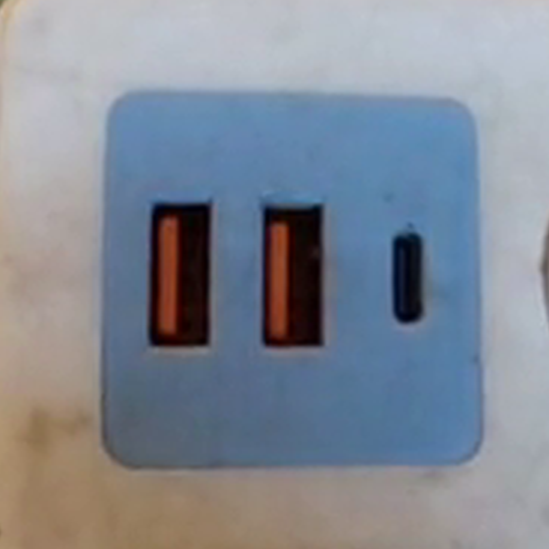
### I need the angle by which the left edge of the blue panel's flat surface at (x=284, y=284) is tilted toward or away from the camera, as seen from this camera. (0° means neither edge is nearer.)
Toward by 6°.

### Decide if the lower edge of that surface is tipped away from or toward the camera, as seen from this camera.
Toward.

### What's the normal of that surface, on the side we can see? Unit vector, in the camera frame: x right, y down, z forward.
[0.09, -0.20, -0.98]

